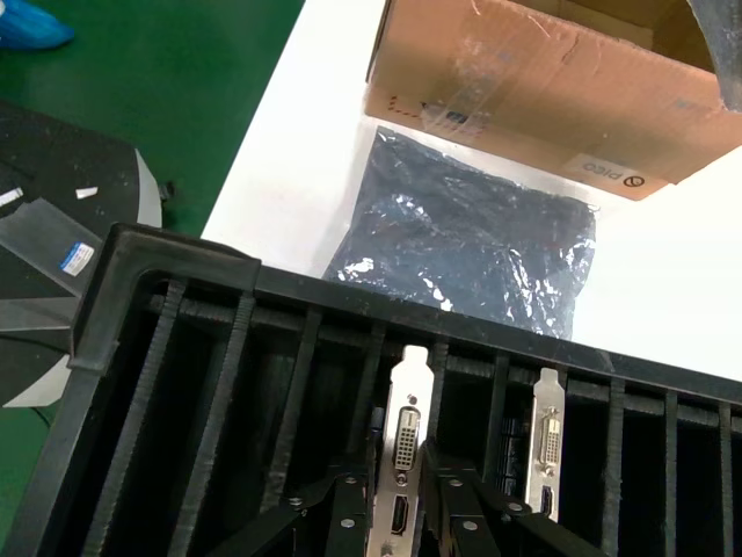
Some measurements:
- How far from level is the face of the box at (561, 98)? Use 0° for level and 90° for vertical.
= 89 degrees
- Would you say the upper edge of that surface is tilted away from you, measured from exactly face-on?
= No
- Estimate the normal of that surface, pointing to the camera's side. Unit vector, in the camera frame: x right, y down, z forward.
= x=-0.24, y=0.93, z=-0.28
